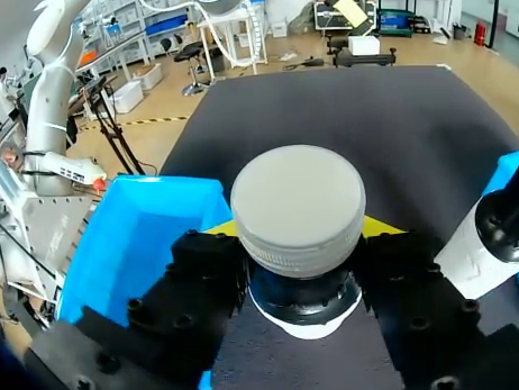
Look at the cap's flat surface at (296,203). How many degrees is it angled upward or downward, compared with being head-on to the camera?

upward by 26 degrees

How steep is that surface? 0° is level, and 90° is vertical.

10 degrees

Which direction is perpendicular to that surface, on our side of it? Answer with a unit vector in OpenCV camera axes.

x=-0.17, y=-0.48, z=-0.86

